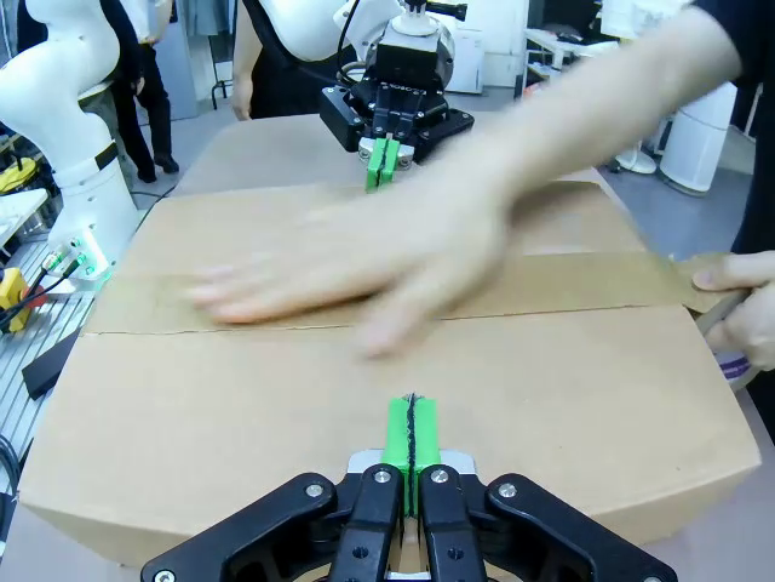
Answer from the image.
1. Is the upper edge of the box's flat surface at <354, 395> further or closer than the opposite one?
Further
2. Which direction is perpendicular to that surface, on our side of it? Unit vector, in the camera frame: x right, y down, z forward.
x=-0.01, y=-0.78, z=-0.63
